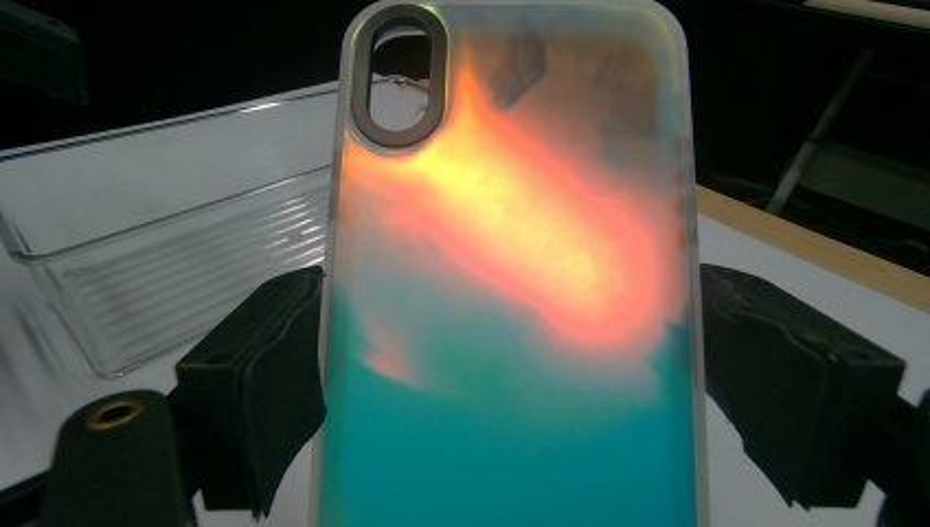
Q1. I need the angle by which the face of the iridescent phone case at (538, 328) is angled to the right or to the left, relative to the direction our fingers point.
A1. left by 2°

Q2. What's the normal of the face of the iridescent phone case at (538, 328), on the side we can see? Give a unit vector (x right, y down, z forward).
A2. (-0.02, -0.16, -0.99)

